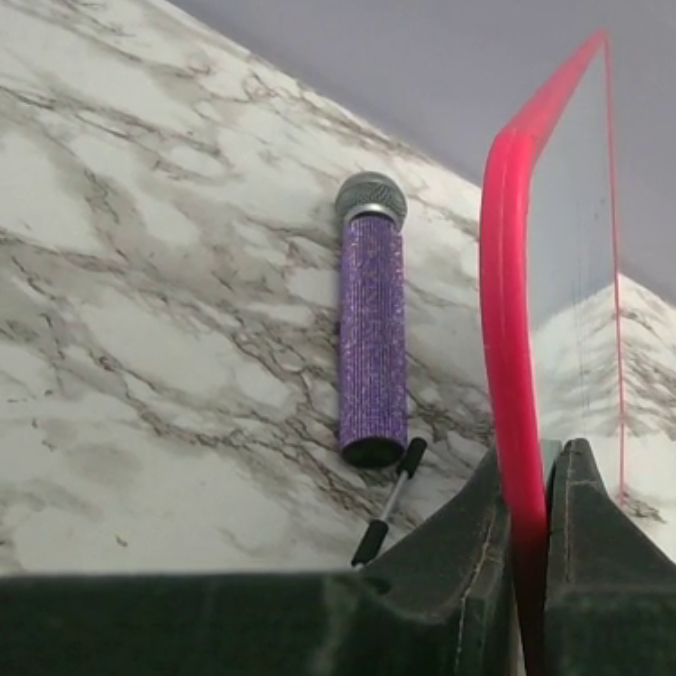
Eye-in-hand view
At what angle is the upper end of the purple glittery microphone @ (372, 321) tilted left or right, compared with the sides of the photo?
0 degrees

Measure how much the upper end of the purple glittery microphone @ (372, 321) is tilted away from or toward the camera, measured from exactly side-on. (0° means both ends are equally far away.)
away by 44 degrees

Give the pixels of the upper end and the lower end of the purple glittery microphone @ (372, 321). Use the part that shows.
(372, 171) and (372, 468)

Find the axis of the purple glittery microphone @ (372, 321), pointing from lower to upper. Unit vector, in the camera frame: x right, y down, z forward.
x=0.03, y=-0.76, z=0.65

